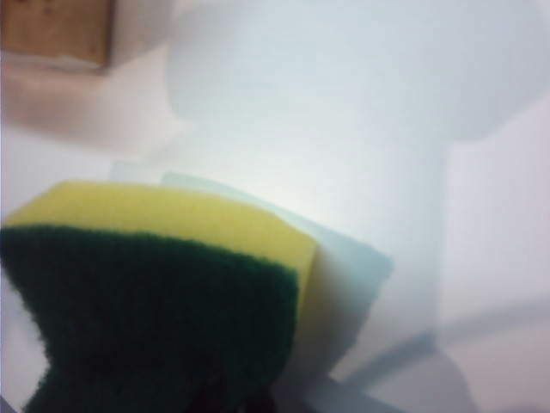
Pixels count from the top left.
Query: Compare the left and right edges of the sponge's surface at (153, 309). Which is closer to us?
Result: the right edge
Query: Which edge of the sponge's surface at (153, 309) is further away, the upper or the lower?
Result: the lower edge
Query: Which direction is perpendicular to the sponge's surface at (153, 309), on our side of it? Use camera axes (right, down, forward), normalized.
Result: x=-0.18, y=0.25, z=-0.95
